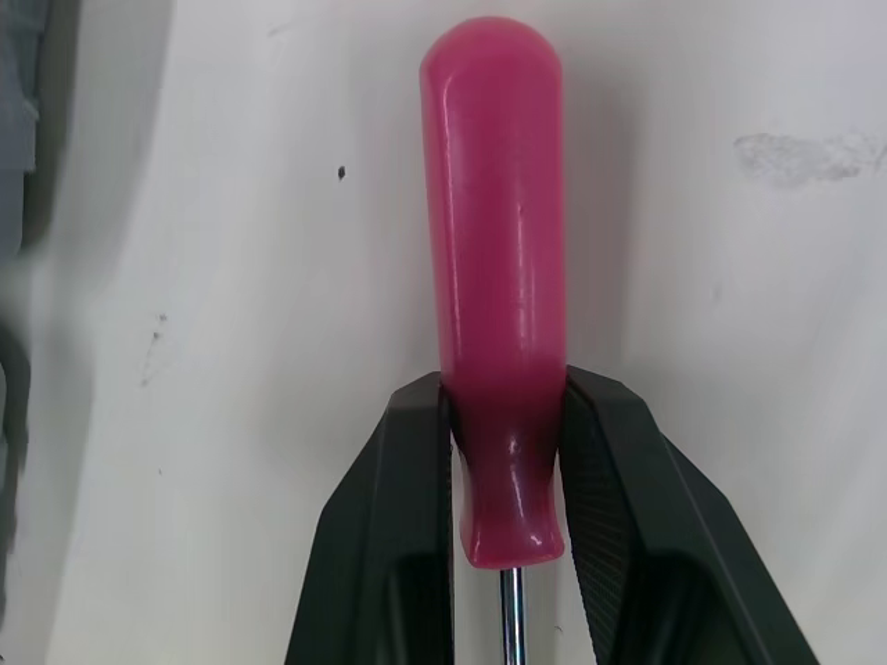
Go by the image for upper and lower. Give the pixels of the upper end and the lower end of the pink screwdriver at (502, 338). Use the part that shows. (484, 18) and (520, 664)
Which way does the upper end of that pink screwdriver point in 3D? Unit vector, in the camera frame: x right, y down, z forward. (-0.08, -0.97, -0.23)
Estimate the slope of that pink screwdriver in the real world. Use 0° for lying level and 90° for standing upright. 1°
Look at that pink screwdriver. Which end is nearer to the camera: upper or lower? Upper
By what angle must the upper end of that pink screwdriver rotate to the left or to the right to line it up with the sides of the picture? Turn it right by 3°
